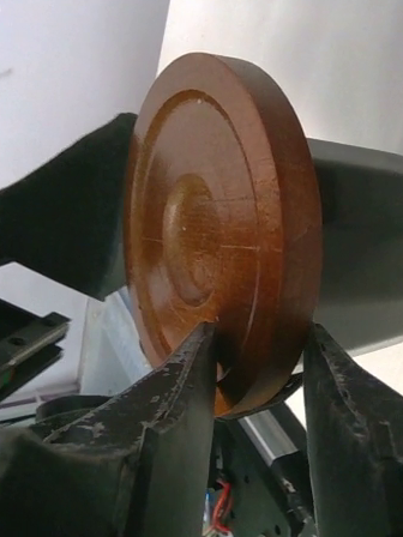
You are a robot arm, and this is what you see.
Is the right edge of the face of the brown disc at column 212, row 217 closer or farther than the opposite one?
Closer
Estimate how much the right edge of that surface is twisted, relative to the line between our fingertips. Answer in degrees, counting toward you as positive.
56
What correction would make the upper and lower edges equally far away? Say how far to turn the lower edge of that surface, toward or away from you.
Turn it toward me by 3 degrees
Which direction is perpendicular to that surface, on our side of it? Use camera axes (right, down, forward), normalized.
x=-0.89, y=0.07, z=-0.46
